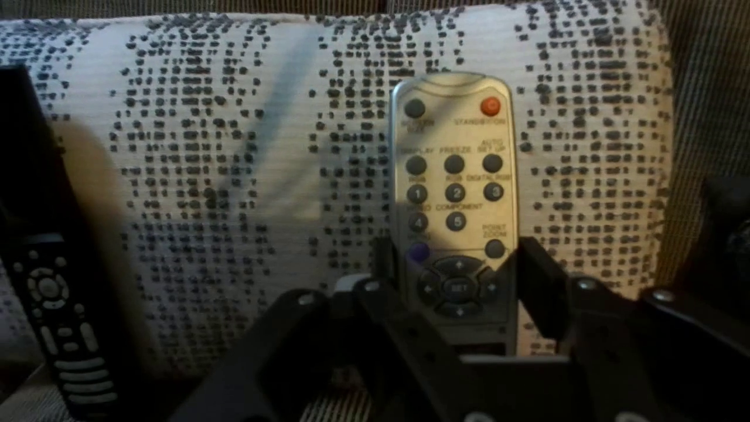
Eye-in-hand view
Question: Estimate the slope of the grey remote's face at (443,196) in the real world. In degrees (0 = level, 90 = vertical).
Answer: 8 degrees.

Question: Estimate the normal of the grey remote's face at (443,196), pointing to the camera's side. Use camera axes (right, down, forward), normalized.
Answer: (-0.01, 0.00, -1.00)

